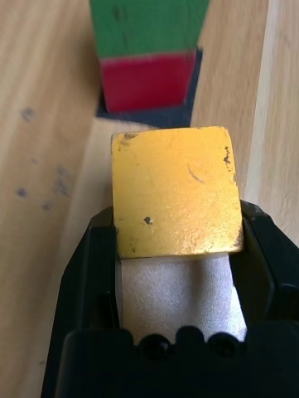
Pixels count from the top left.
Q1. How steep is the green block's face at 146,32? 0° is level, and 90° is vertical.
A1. 86 degrees

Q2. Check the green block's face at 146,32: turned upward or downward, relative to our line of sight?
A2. down

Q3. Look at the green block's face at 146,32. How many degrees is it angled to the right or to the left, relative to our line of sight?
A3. 6 degrees right

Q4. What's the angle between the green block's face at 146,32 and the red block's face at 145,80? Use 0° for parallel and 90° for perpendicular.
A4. 2 degrees

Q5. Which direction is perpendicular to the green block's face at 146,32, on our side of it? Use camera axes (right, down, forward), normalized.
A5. [0.08, 0.94, -0.34]

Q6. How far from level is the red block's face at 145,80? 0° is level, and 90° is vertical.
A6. 86 degrees

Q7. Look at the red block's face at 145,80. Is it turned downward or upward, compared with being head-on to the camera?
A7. down

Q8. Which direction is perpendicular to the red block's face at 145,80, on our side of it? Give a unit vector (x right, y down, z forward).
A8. [0.10, 0.94, -0.33]

